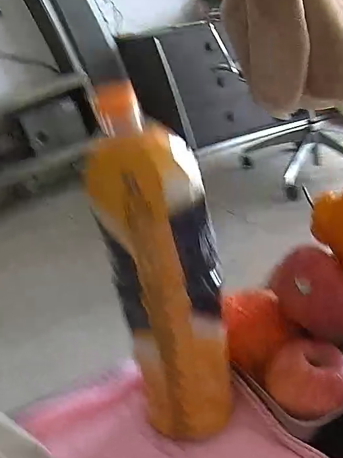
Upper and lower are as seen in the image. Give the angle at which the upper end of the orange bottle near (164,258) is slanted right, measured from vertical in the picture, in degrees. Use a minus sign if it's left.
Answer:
-12
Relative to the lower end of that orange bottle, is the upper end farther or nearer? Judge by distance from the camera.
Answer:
Nearer.
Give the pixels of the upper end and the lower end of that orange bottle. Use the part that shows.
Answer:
(113,82) and (189,440)
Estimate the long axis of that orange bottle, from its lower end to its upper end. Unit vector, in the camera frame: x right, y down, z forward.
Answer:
(-0.16, -0.92, -0.36)
